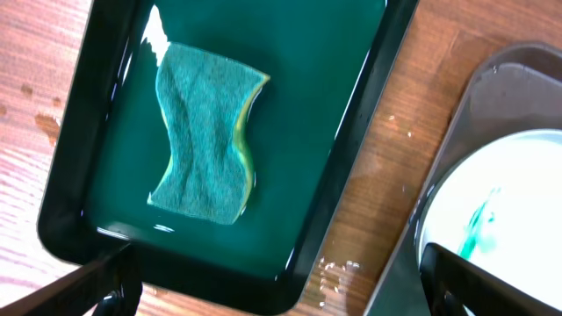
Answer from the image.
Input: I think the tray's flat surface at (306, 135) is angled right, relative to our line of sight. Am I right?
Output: yes
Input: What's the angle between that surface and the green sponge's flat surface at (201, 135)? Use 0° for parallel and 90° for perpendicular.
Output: 2 degrees
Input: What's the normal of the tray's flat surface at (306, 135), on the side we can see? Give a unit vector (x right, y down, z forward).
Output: x=0.07, y=0.15, z=-0.99
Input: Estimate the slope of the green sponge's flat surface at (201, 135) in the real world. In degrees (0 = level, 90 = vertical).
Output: 1 degree
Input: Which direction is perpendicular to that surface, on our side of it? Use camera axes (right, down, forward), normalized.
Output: x=0.05, y=0.16, z=-0.99
